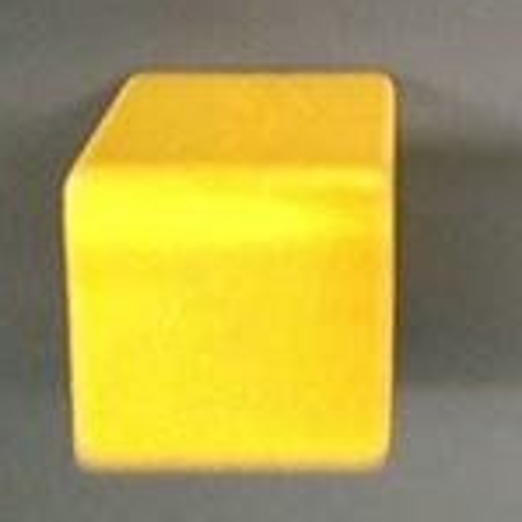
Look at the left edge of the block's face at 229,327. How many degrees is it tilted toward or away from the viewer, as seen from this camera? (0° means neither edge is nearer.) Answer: 6 degrees away
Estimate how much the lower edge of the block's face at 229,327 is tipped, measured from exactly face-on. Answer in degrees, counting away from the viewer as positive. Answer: 25
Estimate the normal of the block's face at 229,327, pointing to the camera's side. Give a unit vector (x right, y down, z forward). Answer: (-0.07, 0.38, -0.92)
